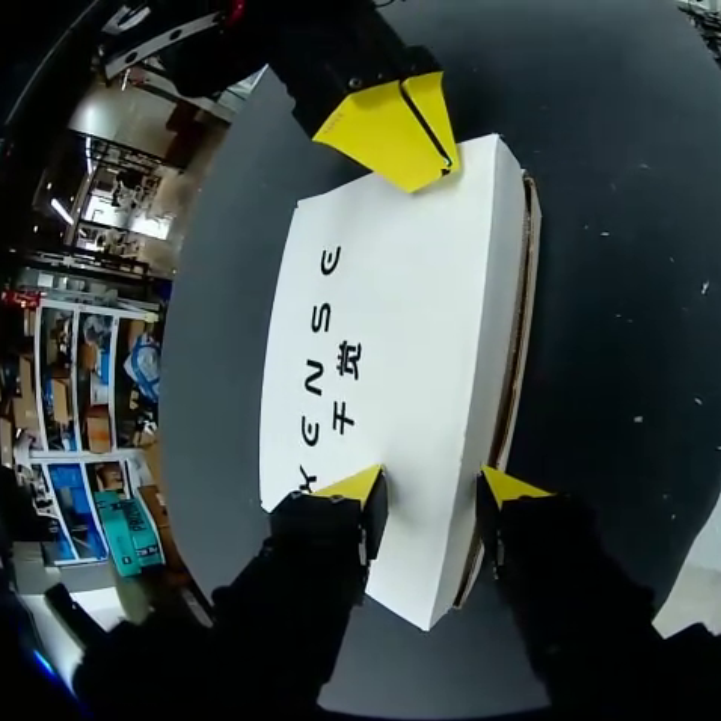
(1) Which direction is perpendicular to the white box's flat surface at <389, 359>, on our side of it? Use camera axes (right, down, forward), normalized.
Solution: (-0.72, -0.04, -0.69)
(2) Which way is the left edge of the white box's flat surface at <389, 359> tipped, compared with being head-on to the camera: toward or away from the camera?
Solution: Away.
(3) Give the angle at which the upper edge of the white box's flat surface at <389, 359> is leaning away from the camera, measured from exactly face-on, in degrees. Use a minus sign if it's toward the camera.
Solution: 3
